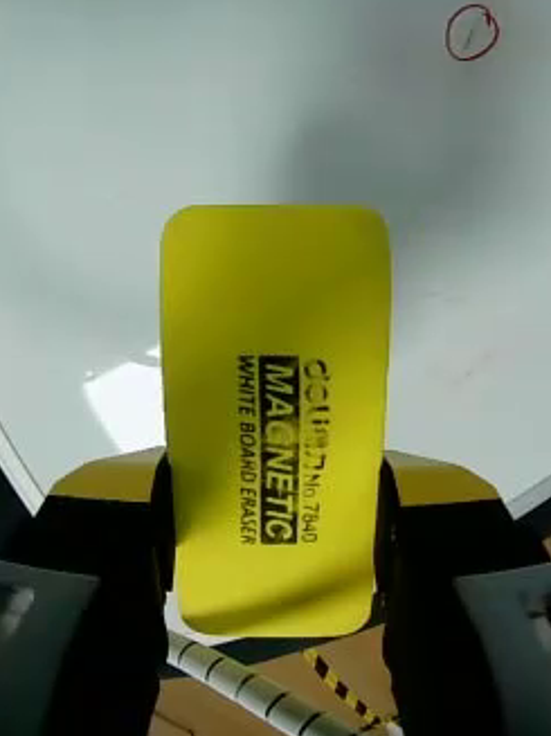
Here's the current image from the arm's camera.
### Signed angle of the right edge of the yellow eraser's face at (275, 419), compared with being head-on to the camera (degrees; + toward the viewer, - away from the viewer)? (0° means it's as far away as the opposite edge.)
0

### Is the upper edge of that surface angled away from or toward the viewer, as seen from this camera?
toward

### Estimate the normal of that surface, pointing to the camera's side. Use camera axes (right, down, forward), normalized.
[0.00, 0.15, -0.99]

